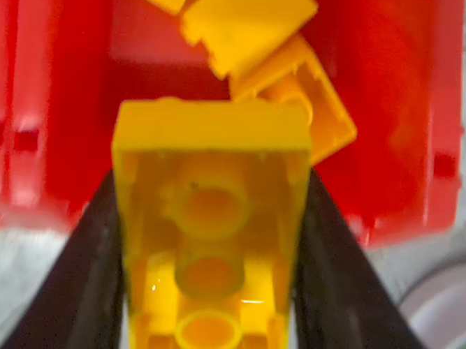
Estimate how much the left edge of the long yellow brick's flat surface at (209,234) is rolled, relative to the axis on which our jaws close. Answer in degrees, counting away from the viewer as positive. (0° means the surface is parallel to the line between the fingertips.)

0

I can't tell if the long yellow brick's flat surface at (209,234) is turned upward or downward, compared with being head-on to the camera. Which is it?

downward

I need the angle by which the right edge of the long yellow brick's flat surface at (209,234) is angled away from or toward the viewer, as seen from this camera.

0 deg

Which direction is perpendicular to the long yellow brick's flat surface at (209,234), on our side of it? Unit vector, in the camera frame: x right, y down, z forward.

[0.05, 0.63, -0.77]

